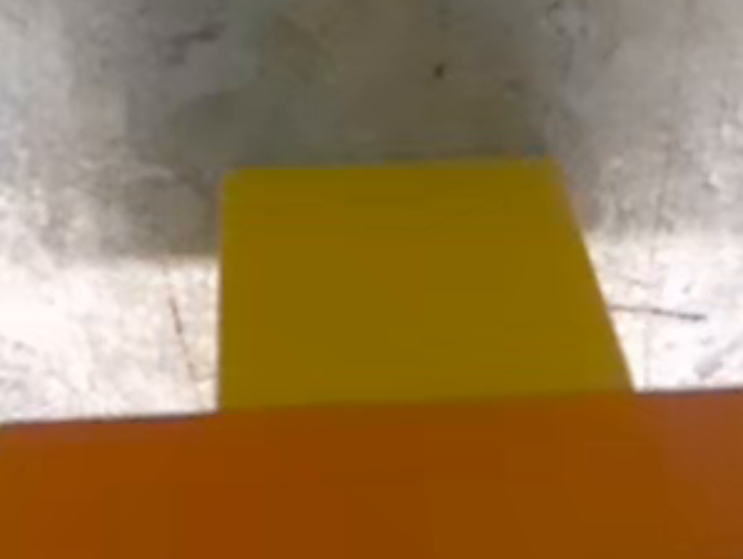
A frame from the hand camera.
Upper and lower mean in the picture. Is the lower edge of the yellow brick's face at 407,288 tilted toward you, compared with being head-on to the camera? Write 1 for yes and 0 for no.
1
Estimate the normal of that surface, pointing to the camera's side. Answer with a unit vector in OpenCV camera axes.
(-0.05, -0.88, -0.46)
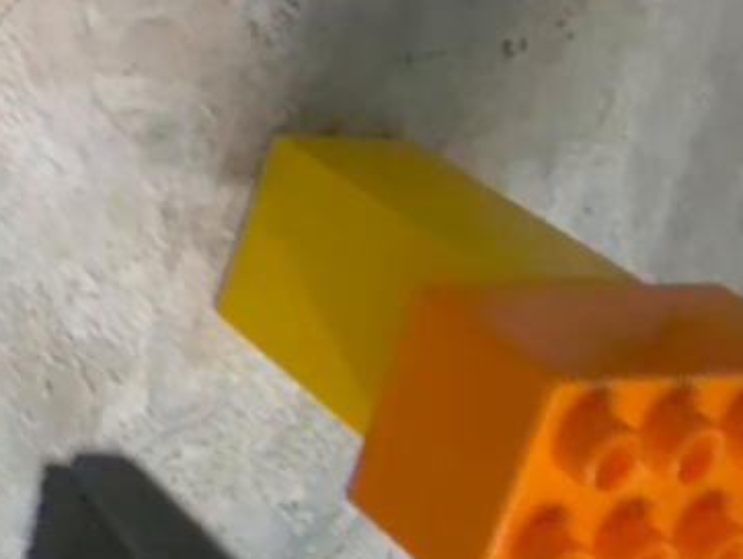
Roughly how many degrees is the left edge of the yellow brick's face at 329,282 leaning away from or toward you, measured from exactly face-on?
34° away from me
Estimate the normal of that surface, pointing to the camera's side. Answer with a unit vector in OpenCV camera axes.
(-0.54, 0.11, -0.84)
